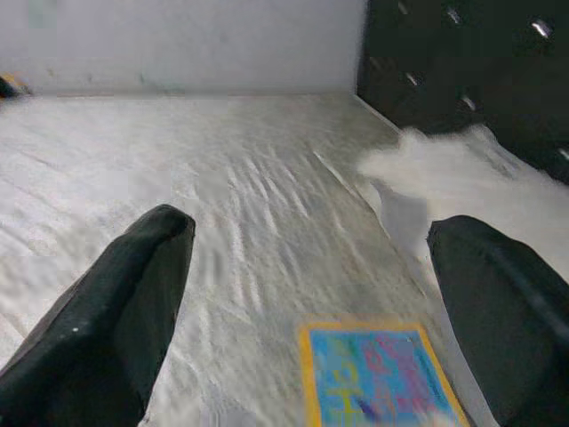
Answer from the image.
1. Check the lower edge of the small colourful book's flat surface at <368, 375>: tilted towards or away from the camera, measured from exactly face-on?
Towards
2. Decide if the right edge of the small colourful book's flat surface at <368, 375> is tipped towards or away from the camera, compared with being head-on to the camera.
Away
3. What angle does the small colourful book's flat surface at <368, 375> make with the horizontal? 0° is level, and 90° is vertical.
2°
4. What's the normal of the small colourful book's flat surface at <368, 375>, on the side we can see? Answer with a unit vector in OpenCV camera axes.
[0.09, -0.83, -0.55]
